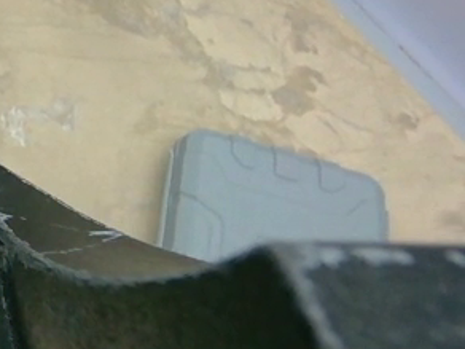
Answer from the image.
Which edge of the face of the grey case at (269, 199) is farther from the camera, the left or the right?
the right edge

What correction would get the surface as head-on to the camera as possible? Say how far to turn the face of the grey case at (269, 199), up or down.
turn it 24 degrees down

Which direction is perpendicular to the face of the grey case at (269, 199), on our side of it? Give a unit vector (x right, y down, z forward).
(0.38, -0.39, -0.84)

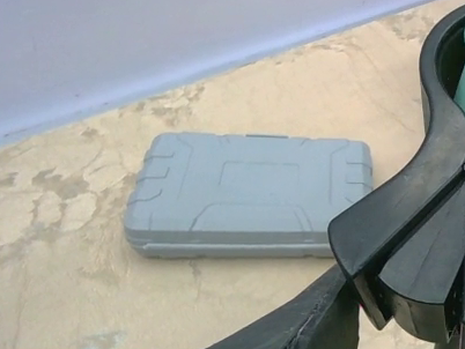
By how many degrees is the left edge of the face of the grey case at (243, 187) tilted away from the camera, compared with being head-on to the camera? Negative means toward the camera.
8

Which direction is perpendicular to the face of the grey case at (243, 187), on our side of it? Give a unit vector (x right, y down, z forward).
(-0.12, -0.68, -0.72)

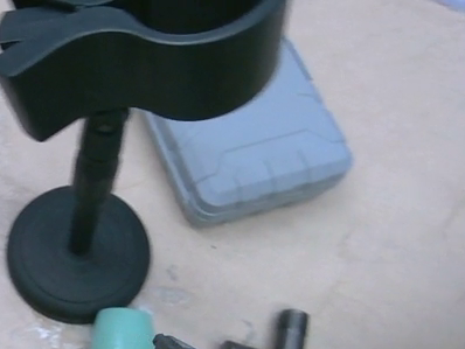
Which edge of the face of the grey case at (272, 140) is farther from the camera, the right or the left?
the right edge

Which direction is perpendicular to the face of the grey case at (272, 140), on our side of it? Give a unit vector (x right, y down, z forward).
(0.31, -0.47, -0.82)

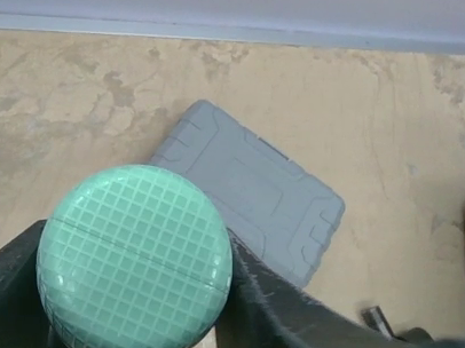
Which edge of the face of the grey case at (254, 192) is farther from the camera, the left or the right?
the right edge

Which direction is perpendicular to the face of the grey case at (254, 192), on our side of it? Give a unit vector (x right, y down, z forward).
(0.36, -0.35, -0.86)

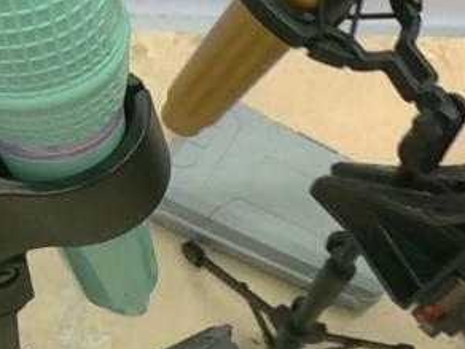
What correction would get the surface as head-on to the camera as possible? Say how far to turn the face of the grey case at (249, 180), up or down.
turn it 35 degrees down

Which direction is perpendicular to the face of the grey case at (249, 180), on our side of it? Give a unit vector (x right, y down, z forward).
(0.20, -0.56, -0.80)

